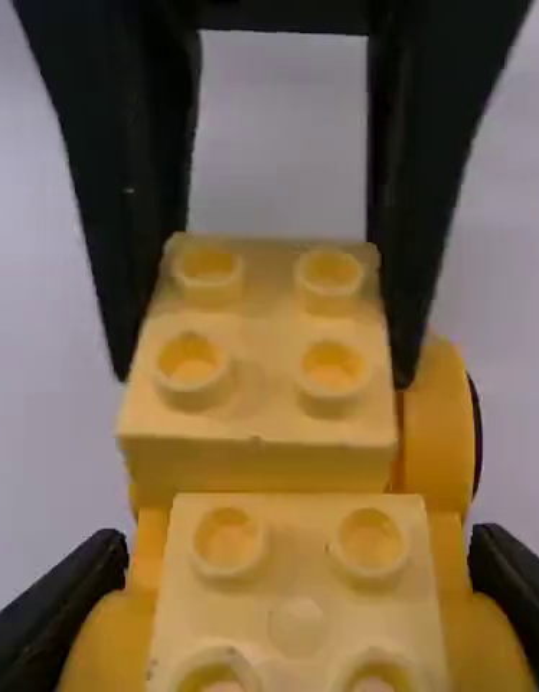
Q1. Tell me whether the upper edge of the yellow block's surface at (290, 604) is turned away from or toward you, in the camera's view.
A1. Away

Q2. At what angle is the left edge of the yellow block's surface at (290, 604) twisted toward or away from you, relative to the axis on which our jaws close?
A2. 3° toward

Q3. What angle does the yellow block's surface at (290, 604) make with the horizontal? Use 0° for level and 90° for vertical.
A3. 2°

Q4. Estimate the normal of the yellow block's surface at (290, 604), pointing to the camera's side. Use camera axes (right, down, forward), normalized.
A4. [-0.01, -0.62, -0.78]

